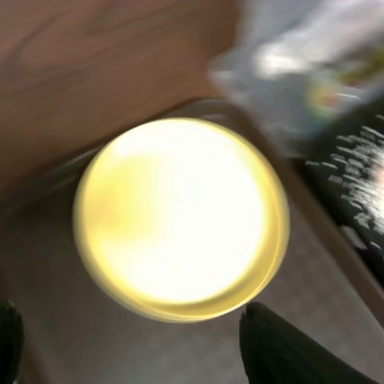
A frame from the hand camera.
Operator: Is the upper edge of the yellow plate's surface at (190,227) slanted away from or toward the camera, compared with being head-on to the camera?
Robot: Away.
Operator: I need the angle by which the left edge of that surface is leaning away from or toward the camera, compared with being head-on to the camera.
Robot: 12 deg toward.
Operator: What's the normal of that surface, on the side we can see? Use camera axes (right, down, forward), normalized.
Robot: x=0.21, y=-0.31, z=-0.93
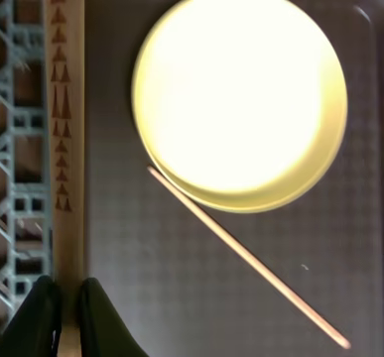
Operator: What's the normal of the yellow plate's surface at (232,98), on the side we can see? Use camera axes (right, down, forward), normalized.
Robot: x=0.43, y=0.03, z=-0.90
